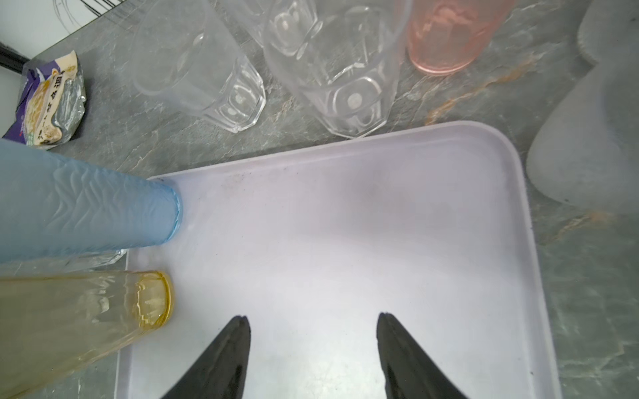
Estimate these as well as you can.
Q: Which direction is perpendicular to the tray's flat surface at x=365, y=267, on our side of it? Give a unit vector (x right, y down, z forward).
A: (-0.33, -0.13, -0.93)
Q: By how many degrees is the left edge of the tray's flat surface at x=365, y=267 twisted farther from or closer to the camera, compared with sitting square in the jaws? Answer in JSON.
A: {"direction": "farther", "degrees": 21}
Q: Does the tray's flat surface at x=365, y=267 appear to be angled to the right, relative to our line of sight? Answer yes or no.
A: no
